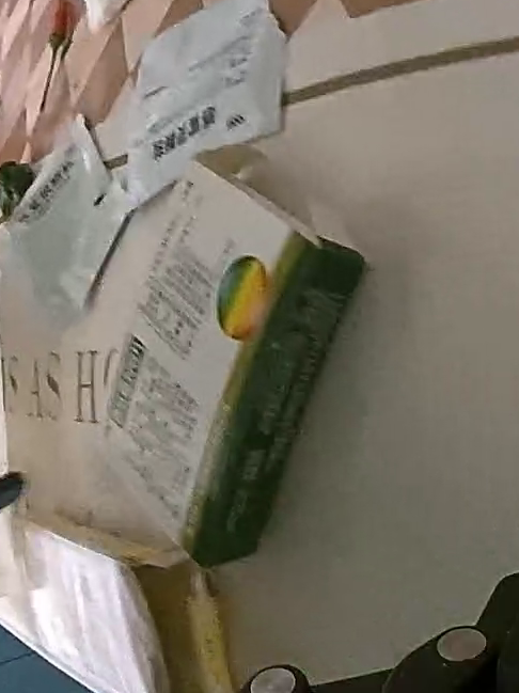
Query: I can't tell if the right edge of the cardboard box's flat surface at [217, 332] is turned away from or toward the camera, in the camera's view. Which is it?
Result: Toward the camera.
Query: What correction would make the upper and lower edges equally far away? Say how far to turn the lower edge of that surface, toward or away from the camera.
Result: Turn it away from the camera by 6 deg.
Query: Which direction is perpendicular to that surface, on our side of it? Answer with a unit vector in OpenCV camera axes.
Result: x=-0.66, y=-0.05, z=-0.75
